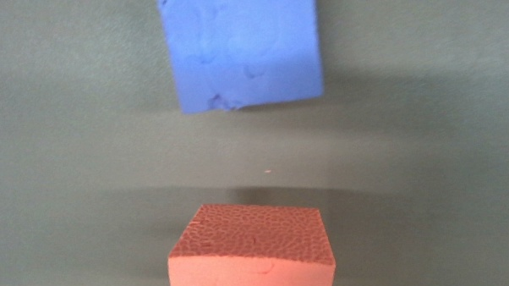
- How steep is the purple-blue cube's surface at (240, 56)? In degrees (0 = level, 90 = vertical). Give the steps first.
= Normal (right, down, forward): (-0.04, 0.18, -0.98)
Up: (-0.06, 0.19, -0.98)
Result: 1 degree.
